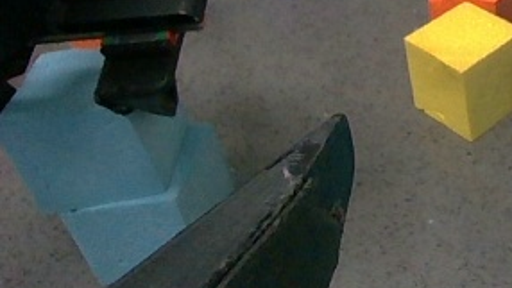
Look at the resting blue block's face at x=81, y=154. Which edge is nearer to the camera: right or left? right
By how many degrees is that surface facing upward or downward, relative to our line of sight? 47° down
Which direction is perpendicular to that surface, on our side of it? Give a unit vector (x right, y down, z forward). [-0.07, 0.71, -0.70]
